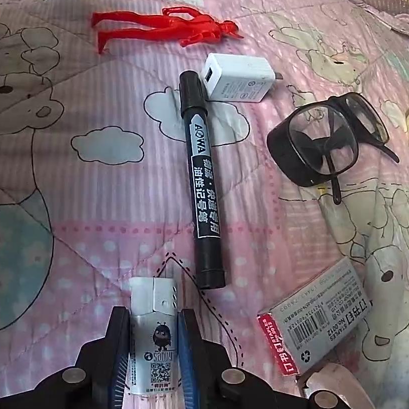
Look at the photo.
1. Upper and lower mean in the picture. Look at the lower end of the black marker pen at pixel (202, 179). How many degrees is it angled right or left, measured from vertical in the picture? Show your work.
Ends: lower (210, 289); upper (189, 70)
Result: right by 6°
